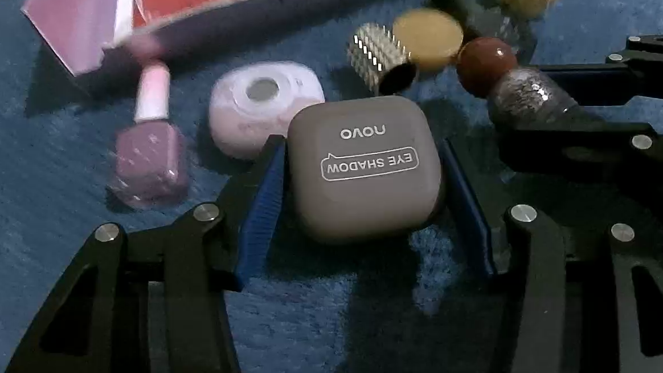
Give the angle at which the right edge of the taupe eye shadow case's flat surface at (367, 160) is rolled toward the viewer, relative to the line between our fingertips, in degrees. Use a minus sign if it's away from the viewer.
-2
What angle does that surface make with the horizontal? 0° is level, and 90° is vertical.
6°
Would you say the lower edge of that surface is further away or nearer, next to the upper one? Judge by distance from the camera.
Nearer
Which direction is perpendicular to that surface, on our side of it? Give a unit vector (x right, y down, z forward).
(-0.03, -0.32, -0.95)
